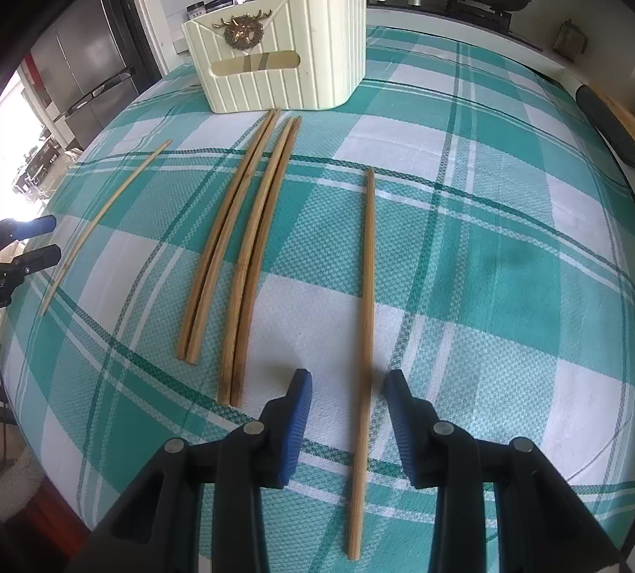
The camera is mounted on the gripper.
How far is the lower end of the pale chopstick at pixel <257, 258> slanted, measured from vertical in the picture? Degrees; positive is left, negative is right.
13
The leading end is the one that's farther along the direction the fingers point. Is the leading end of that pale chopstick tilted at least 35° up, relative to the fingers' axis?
Yes
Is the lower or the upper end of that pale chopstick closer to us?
Lower
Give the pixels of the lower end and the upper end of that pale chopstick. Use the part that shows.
<234, 406> and <299, 116>
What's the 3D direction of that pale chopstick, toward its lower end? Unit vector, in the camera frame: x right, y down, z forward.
(-0.10, 0.91, -0.39)
